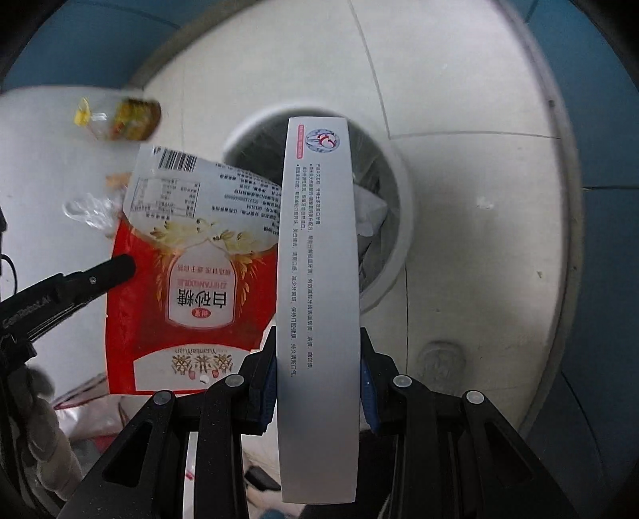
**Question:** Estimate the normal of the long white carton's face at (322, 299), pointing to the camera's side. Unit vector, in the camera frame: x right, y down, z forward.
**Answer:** x=0.06, y=-0.33, z=-0.94

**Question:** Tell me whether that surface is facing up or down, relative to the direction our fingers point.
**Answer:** Up.

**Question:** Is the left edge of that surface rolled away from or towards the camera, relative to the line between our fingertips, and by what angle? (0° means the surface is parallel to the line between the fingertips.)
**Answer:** 3° towards the camera.

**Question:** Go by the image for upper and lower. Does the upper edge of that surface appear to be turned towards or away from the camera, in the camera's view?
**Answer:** Away from the camera.

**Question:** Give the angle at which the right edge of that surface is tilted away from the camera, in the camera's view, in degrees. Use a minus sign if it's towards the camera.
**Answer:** 4

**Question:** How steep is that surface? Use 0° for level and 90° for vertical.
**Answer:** 41°.

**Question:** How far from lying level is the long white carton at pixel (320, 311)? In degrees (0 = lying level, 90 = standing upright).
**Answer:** 31°.

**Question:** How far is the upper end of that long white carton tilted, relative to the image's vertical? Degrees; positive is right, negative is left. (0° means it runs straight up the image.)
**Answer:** 1

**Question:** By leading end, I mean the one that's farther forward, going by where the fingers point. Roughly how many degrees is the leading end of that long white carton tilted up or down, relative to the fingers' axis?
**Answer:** 58° up.

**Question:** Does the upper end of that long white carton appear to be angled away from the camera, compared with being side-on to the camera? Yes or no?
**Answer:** Yes.

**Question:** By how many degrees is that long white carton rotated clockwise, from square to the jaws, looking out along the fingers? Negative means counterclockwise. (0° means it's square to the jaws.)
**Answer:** 1

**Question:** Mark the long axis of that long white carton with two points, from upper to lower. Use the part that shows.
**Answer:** (321, 117) and (317, 503)

